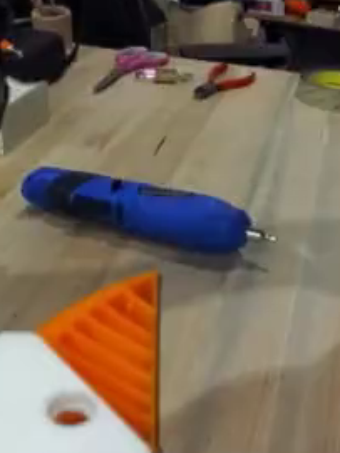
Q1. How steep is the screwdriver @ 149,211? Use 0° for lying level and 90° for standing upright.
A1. 2°

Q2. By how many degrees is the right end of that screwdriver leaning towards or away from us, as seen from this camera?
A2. Towards by 22°

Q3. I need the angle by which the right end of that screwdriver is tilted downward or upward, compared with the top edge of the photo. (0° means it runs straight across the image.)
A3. Down by 13°

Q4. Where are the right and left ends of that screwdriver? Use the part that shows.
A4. 275,240 and 23,182

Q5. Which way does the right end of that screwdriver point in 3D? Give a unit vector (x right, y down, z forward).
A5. x=0.92, y=0.22, z=-0.32

